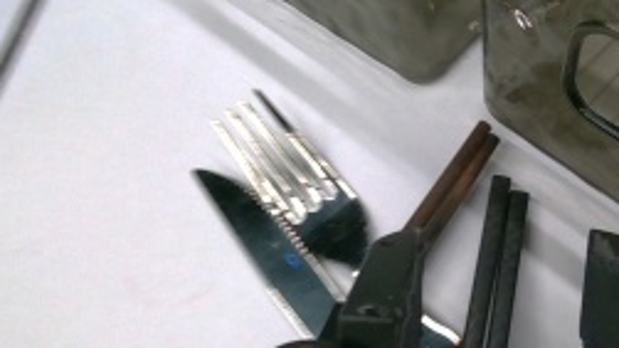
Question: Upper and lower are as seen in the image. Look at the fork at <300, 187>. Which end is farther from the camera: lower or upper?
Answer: Upper

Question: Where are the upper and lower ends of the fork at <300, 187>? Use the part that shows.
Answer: <231, 106> and <364, 262>

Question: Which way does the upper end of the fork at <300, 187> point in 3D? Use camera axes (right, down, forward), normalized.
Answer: x=-0.51, y=-0.60, z=0.62

